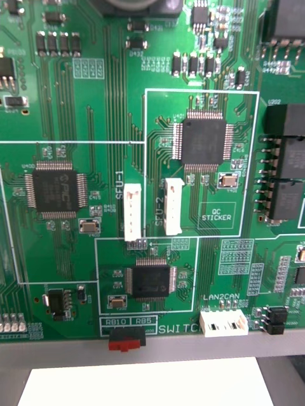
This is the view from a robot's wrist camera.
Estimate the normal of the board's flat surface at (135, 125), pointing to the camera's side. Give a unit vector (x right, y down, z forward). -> [0.08, 0.31, -0.95]
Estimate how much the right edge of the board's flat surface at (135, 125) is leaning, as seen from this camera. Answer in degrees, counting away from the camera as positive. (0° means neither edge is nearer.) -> 1
